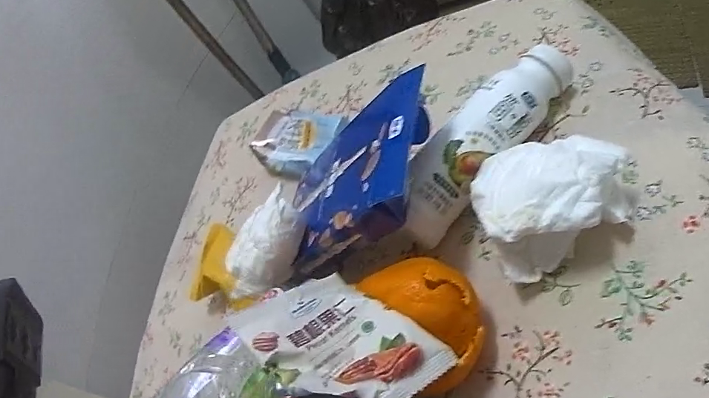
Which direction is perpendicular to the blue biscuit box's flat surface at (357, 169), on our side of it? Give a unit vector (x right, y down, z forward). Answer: x=-0.86, y=-0.36, z=-0.37
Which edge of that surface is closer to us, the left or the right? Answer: Right.
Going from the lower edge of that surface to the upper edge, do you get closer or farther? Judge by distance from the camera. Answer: Farther.
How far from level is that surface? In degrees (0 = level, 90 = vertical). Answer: 24°.
